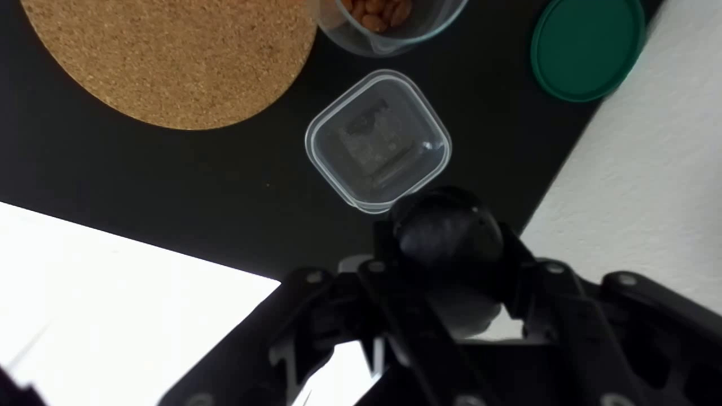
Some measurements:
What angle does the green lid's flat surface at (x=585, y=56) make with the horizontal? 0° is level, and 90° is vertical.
2 deg
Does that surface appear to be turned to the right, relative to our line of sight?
yes
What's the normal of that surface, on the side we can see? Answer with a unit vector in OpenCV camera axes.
[0.12, 0.39, -0.91]
